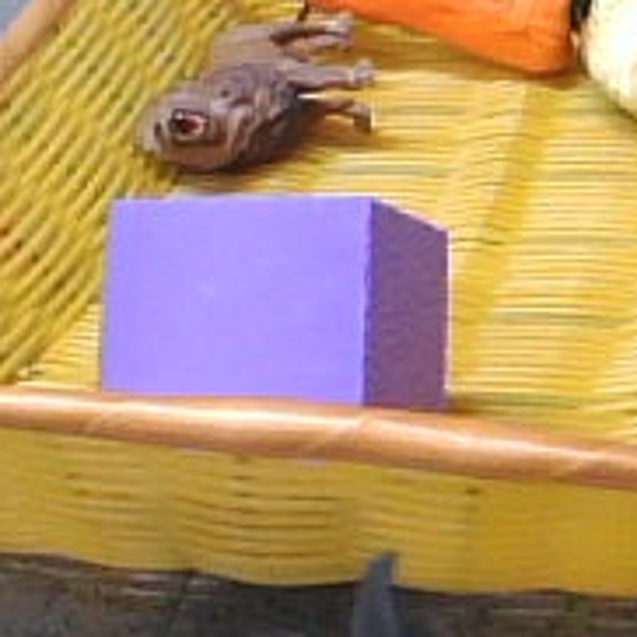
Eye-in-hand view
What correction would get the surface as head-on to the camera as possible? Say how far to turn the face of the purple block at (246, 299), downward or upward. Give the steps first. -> Normal (right, down, forward): (-0.26, -0.27, -0.93)
Result: Turn it 17° downward
